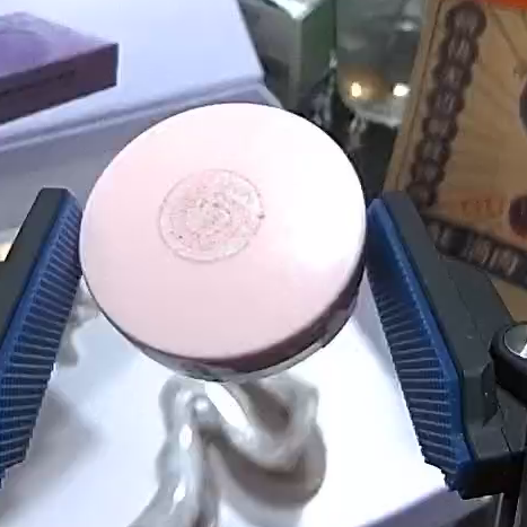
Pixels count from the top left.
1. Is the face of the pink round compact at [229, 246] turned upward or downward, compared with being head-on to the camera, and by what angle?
25 degrees upward
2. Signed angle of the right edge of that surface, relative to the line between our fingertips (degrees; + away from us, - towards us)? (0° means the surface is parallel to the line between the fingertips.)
-10
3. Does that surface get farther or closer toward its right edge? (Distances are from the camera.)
closer
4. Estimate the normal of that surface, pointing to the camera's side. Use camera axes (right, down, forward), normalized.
(-0.13, -0.39, -0.91)
